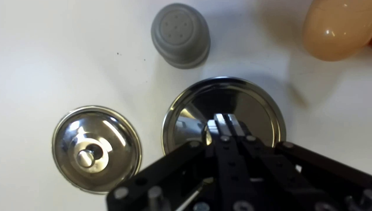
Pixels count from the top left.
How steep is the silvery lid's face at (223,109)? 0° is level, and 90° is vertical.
4 degrees.
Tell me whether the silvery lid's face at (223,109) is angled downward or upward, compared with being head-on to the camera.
Down.
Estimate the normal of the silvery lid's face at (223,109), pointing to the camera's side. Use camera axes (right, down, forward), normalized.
[-0.12, 0.14, -0.98]
